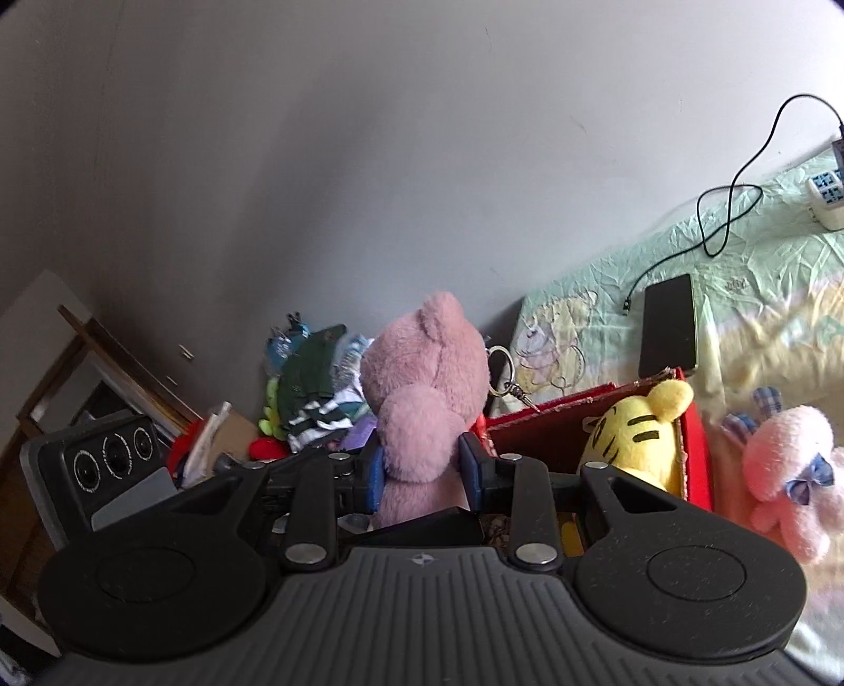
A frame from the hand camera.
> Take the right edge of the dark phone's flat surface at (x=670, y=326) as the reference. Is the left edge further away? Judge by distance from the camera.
yes
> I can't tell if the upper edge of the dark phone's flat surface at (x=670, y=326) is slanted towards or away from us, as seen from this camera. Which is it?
away from us
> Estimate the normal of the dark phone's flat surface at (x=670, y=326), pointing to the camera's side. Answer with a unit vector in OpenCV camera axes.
x=-0.68, y=-0.63, z=-0.38
